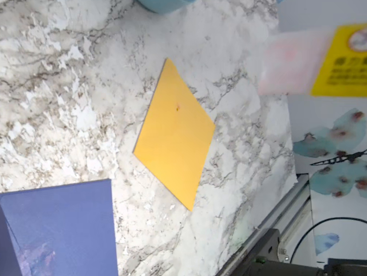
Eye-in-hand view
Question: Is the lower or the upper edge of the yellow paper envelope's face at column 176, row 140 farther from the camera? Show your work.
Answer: Normal (right, down, forward): (0.86, -0.16, -0.48)
Result: upper

